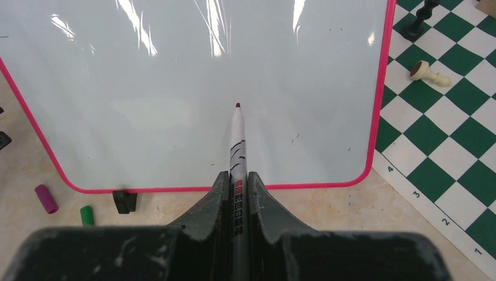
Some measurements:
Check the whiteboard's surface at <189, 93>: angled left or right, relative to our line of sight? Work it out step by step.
Normal (right, down, forward): x=-0.08, y=0.47, z=-0.88
Result: Left.

